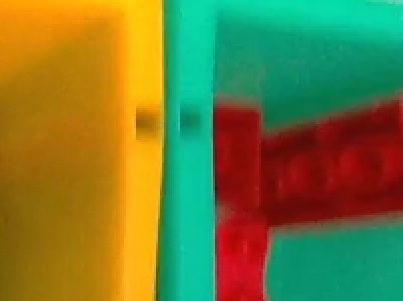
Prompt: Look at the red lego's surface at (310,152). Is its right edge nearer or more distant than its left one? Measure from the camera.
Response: nearer

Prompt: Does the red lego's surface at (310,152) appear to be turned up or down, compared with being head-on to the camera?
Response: down

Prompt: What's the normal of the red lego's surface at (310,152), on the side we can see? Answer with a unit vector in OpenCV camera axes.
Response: x=-0.64, y=0.31, z=-0.71

